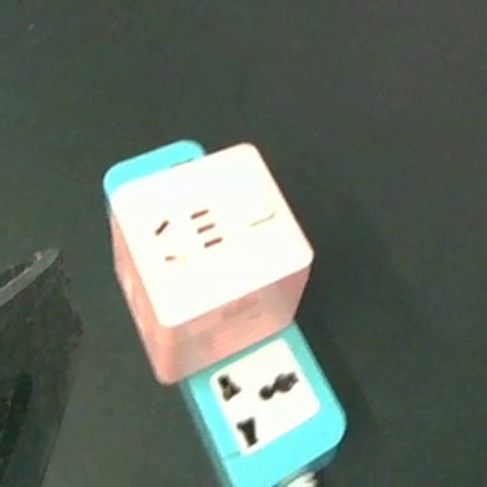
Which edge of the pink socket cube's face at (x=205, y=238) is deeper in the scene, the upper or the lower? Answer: Upper.
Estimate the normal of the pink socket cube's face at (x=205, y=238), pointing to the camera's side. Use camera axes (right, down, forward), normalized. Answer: (0.06, -0.45, -0.89)
